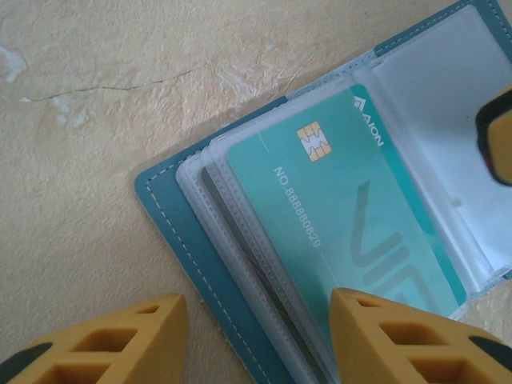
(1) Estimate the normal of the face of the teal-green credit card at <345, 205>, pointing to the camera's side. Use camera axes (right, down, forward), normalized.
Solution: x=0.25, y=-0.05, z=-0.97
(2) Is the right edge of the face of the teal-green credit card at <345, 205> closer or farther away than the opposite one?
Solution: Farther away
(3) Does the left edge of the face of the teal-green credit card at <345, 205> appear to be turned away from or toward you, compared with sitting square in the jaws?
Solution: Toward
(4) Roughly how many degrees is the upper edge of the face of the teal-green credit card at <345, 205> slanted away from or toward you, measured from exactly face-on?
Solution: 1° away
